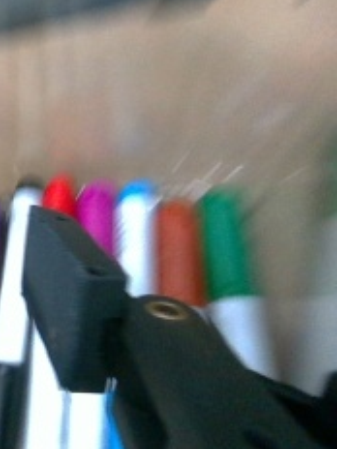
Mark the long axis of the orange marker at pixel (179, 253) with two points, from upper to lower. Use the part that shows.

(176, 200) and (181, 306)

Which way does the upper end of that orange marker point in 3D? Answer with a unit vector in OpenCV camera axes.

x=-0.03, y=-0.93, z=0.36

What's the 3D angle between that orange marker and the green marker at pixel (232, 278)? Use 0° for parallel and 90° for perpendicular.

6°

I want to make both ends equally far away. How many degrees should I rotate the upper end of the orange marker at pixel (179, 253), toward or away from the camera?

Turn it 18° toward the camera

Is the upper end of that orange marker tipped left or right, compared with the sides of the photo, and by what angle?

3° left

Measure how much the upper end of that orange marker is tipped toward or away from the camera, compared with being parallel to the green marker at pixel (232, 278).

3° away from the camera

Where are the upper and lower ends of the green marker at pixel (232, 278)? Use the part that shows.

(214, 189) and (252, 376)

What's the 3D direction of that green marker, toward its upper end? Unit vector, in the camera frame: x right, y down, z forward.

x=-0.13, y=-0.94, z=0.31

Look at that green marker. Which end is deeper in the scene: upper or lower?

The upper end

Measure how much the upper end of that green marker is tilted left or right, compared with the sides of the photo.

12° left

